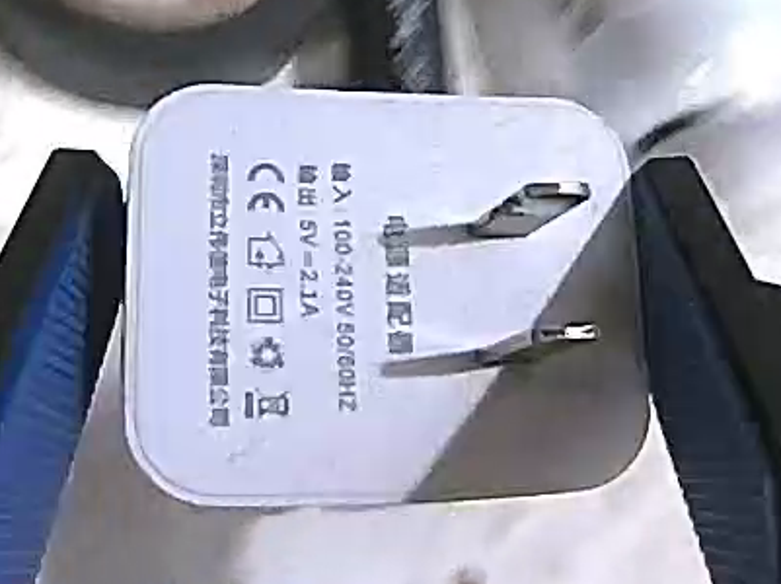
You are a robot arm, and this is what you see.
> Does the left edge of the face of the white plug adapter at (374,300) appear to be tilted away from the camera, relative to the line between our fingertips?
no
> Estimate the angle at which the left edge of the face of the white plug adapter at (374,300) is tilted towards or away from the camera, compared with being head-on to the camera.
11 deg towards
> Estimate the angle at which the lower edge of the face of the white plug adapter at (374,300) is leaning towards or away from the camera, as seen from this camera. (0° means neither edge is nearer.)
3 deg towards
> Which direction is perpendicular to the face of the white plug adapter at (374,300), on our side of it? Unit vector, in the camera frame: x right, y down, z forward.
(0.20, -0.07, -0.98)
